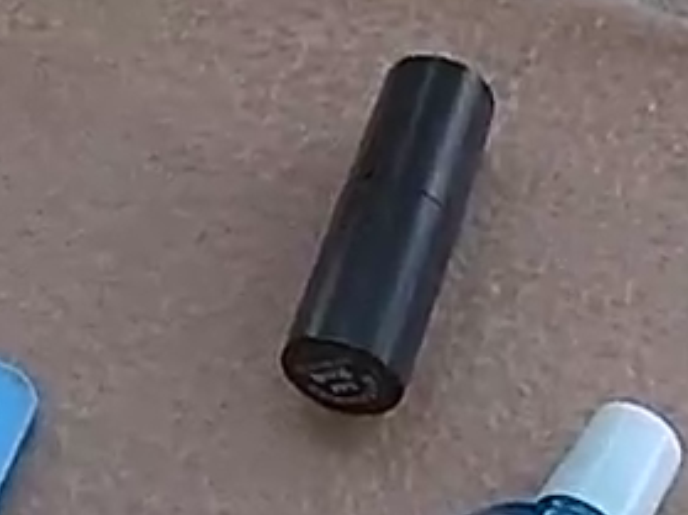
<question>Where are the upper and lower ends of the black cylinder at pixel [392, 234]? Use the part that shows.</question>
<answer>[454, 60] and [329, 408]</answer>
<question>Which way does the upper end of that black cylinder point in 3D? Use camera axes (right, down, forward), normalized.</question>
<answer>x=0.30, y=-0.78, z=0.55</answer>
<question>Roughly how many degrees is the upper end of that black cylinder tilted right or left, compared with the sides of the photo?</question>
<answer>20° right</answer>
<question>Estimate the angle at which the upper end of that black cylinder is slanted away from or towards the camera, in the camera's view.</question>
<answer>35° away</answer>
